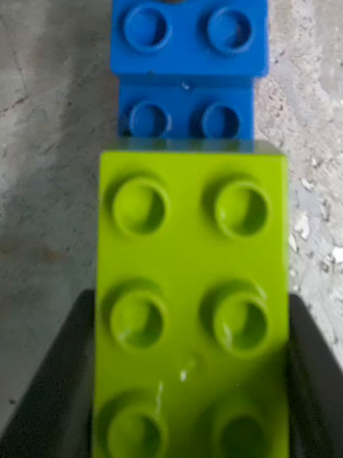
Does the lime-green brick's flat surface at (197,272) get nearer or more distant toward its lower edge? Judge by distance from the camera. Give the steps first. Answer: Normal (right, down, forward): x=-0.02, y=0.22, z=-0.98
Result: more distant
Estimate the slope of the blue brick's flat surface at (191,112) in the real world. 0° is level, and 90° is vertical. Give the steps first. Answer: Normal (right, down, forward): x=0.03, y=0.11, z=-0.99
Up: x=-0.03, y=0.15, z=-0.99
Result: 4°
